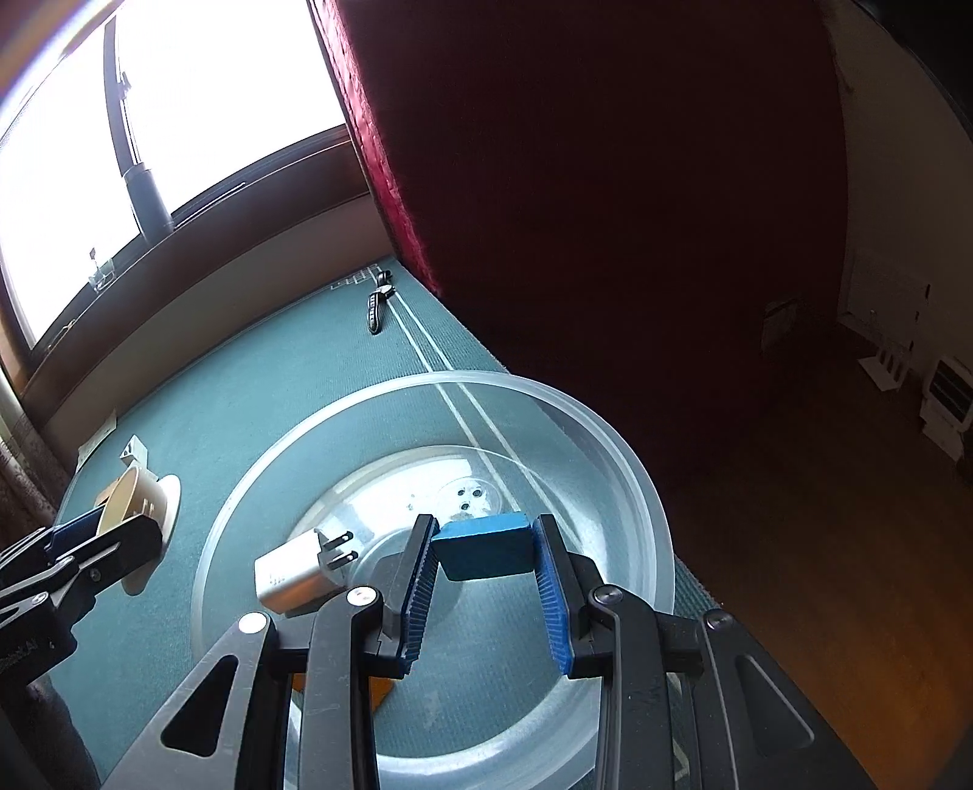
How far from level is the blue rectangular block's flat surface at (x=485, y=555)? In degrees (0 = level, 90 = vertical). 76°
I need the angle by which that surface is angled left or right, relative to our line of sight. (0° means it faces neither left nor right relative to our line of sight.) 0°
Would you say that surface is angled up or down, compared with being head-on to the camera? down
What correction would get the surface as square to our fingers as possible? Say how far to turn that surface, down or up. turn it up by 15°
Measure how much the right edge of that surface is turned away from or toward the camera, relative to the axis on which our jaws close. 0°
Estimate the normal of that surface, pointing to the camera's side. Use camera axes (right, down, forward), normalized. x=0.00, y=0.43, z=-0.90
